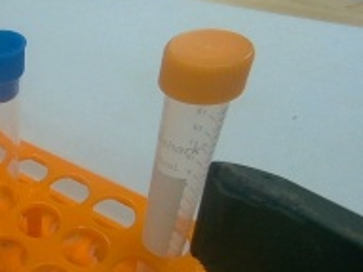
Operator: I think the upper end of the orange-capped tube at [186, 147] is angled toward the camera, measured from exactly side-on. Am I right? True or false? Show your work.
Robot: Ends: upper [215, 29]; lower [159, 255]
Axis, lower to upper (right, down, forward): (0.14, -0.75, -0.64)
Result: True
